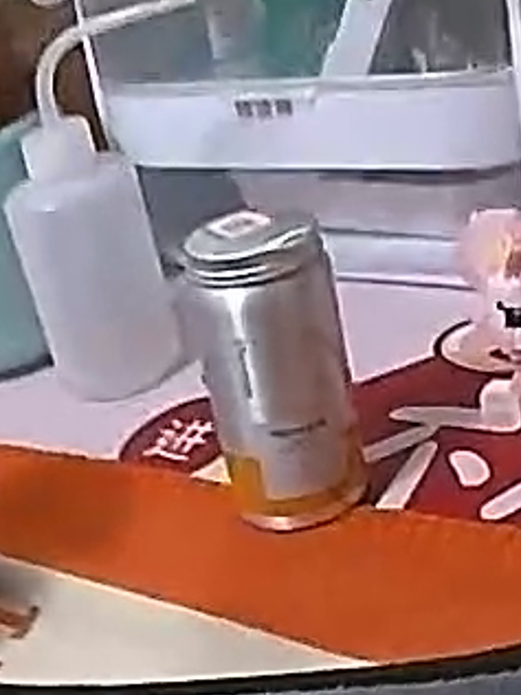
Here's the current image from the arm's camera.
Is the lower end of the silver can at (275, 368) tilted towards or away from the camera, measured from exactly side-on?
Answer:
Away
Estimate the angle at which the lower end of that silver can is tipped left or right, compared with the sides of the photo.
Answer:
Right by 13°
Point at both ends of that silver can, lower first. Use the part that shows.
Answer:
(313, 524) and (240, 211)
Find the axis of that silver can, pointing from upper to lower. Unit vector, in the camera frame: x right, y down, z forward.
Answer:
(0.23, 0.91, 0.34)
